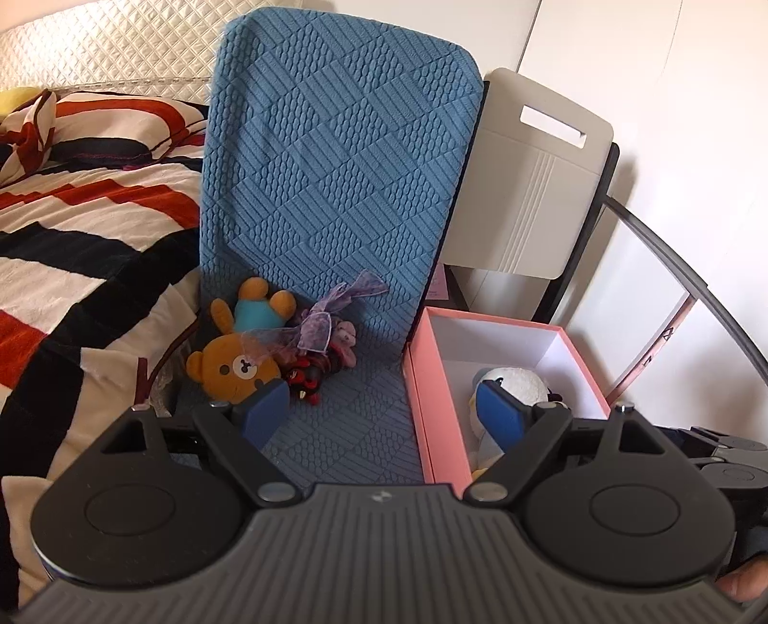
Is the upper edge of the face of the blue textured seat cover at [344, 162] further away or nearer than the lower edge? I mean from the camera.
Nearer.
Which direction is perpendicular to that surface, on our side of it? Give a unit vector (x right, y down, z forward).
(0.11, 0.56, -0.82)
